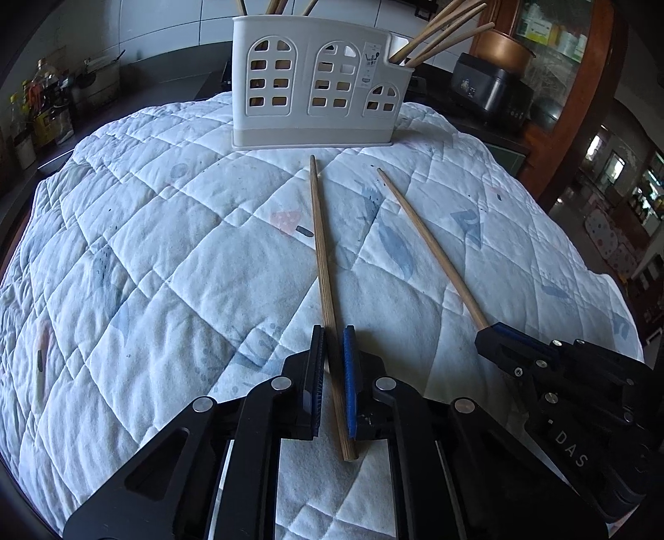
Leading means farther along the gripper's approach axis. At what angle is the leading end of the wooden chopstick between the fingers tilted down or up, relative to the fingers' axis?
up by 38 degrees
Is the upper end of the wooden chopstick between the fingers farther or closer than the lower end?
farther
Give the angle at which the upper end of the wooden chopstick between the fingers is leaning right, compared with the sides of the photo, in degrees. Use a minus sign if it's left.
-7
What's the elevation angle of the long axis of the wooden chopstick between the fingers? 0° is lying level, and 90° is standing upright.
0 degrees
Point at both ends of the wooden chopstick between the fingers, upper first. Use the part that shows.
column 311, row 155 and column 347, row 461
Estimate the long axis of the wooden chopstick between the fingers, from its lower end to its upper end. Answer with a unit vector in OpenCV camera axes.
x=-0.11, y=-0.80, z=0.59
